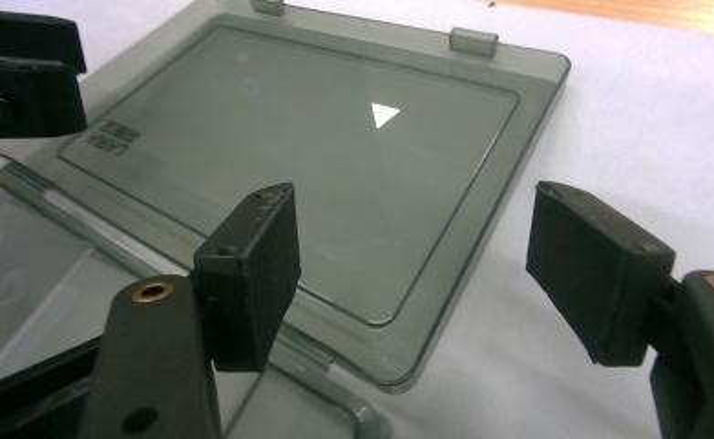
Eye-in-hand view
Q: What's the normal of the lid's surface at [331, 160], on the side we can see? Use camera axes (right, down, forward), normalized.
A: [-0.27, -0.45, -0.85]
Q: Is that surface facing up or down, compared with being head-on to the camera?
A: up
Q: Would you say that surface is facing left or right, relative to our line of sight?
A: left
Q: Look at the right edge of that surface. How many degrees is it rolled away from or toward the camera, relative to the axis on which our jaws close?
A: toward the camera by 13 deg
